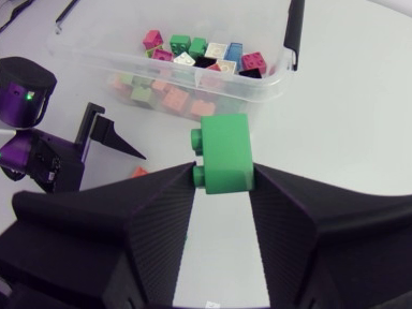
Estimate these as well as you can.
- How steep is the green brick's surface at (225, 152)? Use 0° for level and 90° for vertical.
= 10°
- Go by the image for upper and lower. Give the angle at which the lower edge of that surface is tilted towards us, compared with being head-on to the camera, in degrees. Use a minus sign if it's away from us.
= 6
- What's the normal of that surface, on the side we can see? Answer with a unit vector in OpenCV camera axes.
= [-0.08, -0.10, -0.99]
